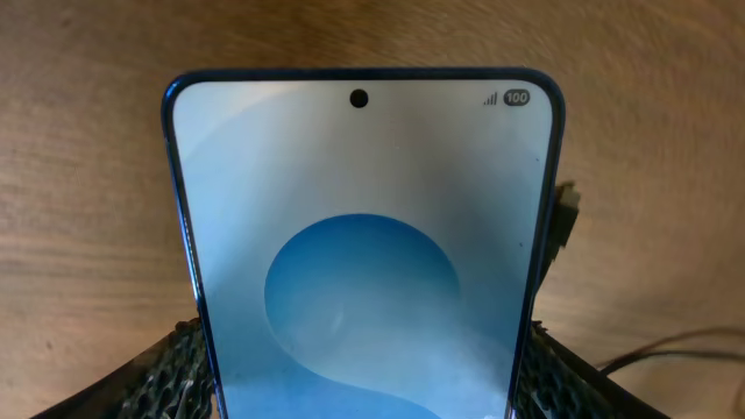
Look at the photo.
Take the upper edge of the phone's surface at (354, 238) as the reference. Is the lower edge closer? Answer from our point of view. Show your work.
Normal (right, down, forward): [-0.01, 0.31, -0.95]
Result: No.
